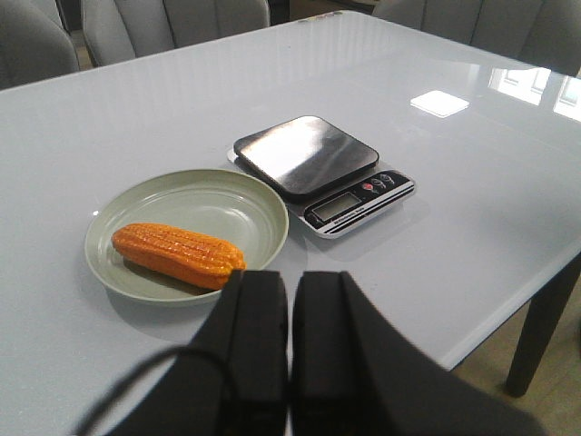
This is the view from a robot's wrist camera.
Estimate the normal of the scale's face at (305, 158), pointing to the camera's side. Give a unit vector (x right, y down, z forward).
[0.00, -0.76, -0.65]
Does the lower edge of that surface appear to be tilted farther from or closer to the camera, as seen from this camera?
Closer
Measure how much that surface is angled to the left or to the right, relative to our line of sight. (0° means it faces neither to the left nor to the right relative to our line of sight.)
2 deg right
